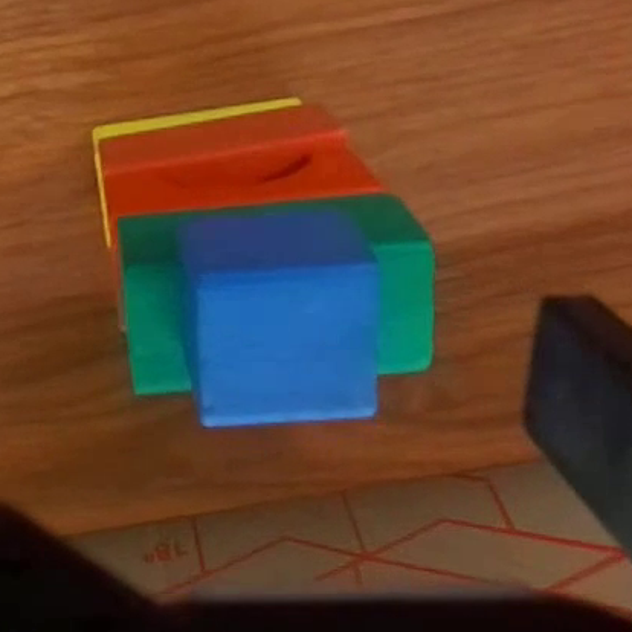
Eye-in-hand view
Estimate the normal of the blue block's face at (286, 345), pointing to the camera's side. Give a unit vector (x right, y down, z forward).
(0.21, 0.39, -0.90)

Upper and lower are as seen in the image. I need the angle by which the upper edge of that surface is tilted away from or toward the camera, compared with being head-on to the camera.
Toward by 25 degrees

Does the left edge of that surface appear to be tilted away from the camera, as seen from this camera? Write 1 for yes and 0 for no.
0

